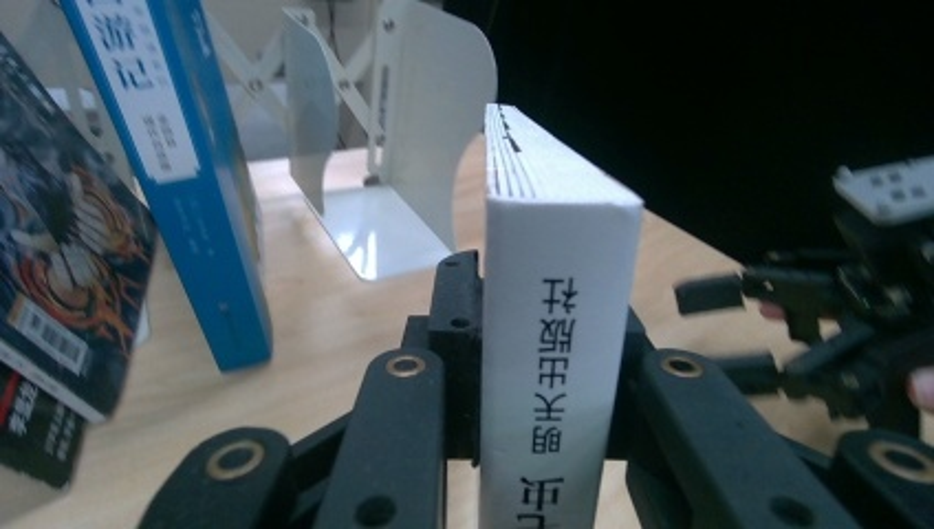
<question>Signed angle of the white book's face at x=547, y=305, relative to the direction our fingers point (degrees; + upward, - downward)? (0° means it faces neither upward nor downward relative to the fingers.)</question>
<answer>-2</answer>
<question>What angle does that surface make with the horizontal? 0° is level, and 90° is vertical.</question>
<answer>75 deg</answer>
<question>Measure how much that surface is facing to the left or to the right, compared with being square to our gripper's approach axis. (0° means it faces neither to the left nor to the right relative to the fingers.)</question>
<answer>0 deg</answer>
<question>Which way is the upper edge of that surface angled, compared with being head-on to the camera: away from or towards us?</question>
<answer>towards</answer>
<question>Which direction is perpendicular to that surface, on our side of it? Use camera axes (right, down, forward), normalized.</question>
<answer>[0.00, 0.35, -0.94]</answer>
